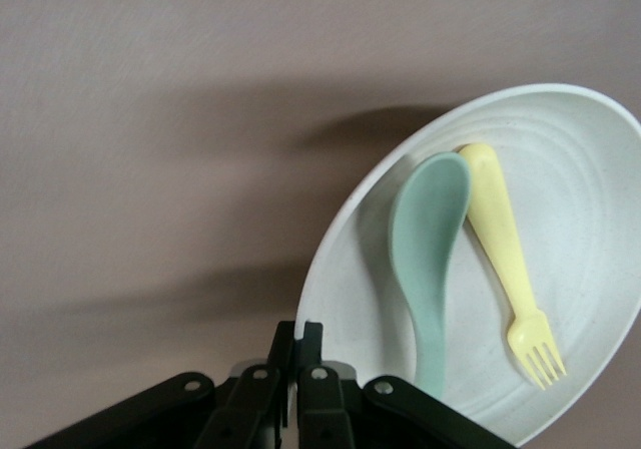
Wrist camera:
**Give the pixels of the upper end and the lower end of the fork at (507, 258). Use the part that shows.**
(472, 143) and (546, 389)

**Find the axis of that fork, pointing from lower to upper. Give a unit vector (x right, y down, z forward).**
(-0.41, -0.83, -0.37)

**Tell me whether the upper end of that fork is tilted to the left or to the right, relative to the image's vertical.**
to the left

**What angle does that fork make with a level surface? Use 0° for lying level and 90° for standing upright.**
0°

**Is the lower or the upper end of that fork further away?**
the lower end

